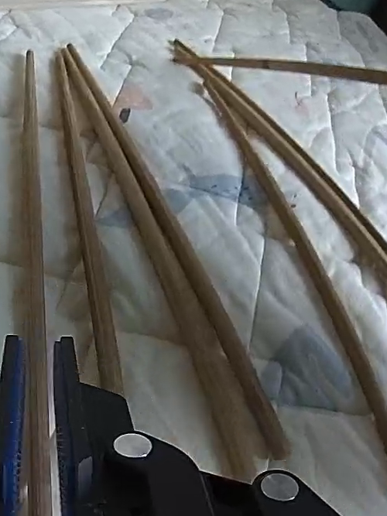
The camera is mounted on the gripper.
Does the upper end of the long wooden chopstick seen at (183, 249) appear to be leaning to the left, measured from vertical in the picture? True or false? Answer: True
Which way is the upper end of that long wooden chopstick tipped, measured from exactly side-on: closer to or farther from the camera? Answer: Farther
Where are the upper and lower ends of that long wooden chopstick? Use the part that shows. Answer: (66, 46) and (281, 458)
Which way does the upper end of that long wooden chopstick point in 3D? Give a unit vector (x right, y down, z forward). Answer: [-0.43, -0.81, 0.40]
